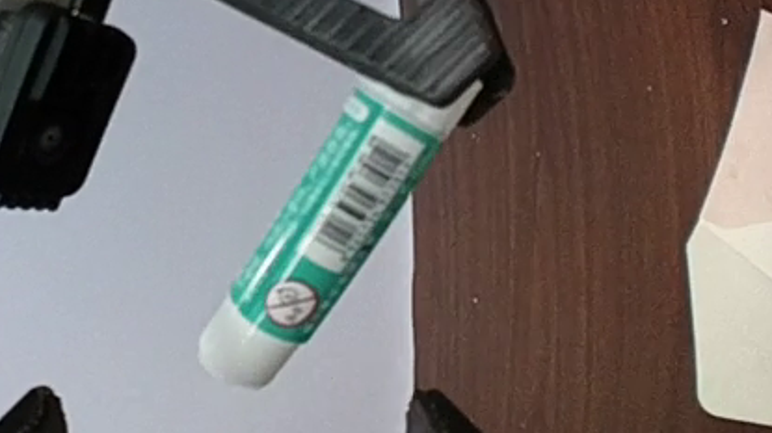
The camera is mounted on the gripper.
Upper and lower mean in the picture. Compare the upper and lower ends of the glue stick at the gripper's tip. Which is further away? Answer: Lower
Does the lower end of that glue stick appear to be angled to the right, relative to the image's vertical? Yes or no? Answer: No
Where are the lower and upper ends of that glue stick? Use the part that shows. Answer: (215, 377) and (444, 60)
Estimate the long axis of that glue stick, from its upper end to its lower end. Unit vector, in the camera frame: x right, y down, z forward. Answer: (-0.58, 0.79, 0.20)
